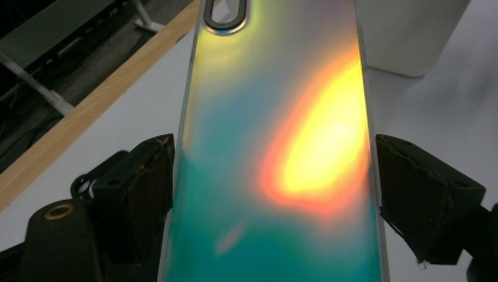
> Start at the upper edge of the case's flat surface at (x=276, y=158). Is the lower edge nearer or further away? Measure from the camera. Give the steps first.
Normal (right, down, forward): (-0.04, -0.29, -0.95)
Result: nearer
